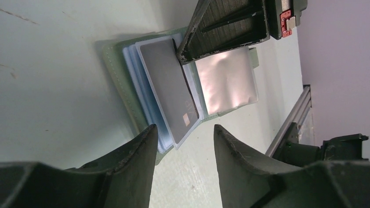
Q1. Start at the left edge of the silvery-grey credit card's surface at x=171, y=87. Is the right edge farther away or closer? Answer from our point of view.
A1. farther away

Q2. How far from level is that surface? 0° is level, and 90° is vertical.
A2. 11°

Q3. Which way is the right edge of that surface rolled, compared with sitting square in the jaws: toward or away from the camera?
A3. away from the camera

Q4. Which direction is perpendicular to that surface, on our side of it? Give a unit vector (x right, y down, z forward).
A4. (0.81, -0.10, -0.58)

